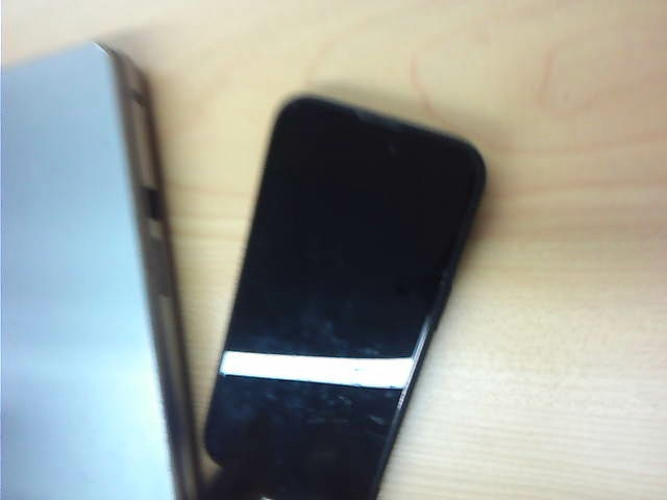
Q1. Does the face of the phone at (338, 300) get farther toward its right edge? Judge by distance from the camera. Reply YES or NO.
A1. NO

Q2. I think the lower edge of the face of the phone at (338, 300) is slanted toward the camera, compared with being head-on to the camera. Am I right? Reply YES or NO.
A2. NO

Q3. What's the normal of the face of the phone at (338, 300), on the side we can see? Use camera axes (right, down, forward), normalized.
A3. [-0.38, 0.15, -0.91]

